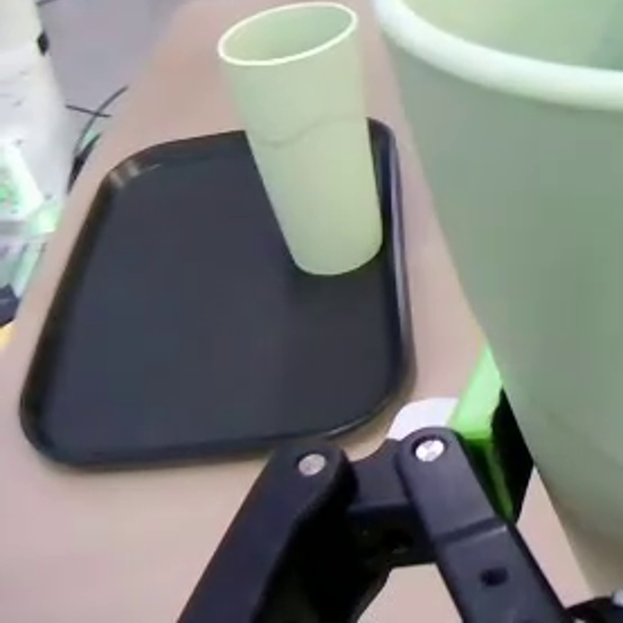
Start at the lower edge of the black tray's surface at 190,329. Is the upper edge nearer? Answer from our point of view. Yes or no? no
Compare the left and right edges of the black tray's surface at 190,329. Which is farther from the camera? left
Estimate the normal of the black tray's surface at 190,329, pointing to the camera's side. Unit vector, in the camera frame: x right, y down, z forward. x=-0.26, y=-0.73, z=-0.64
